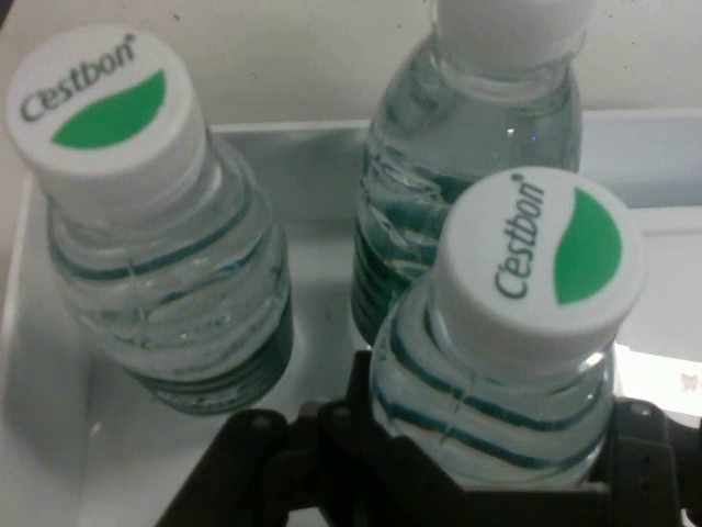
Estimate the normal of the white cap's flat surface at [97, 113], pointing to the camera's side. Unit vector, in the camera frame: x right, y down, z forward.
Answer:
[0.06, -0.33, -0.94]
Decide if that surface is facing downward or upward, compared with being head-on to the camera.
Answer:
Up
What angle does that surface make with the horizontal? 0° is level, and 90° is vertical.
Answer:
4°
